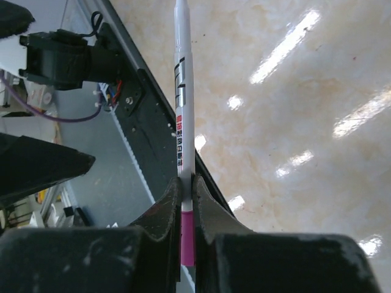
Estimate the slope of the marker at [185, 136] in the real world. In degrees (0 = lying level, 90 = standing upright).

7 degrees

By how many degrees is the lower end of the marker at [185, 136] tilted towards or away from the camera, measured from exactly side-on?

away from the camera by 18 degrees

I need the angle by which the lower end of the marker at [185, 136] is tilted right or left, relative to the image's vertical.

right by 1 degree

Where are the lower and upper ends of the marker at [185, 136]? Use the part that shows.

[188, 265] and [182, 0]

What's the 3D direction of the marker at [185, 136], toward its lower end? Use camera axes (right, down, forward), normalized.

x=0.01, y=0.96, z=0.27

